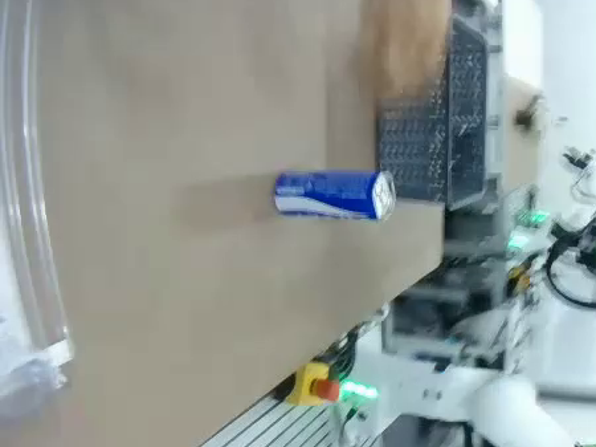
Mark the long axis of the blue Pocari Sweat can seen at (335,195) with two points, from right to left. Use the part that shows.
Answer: (395,197) and (274,194)
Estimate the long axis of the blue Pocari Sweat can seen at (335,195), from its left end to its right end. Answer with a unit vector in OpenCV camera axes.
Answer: (0.82, 0.05, -0.57)
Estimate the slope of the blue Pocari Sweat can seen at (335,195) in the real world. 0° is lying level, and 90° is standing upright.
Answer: 89 deg.
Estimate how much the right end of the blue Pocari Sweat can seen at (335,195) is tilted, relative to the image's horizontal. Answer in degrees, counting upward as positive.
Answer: -1
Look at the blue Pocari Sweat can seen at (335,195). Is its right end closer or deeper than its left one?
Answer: Closer.
